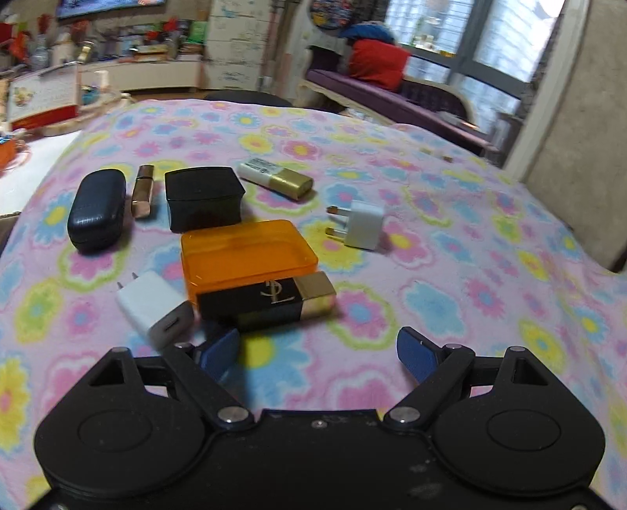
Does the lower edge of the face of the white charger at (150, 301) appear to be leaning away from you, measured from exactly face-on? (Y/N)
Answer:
N
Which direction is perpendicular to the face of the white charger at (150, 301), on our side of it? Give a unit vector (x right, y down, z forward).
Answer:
[0.08, -0.77, -0.64]
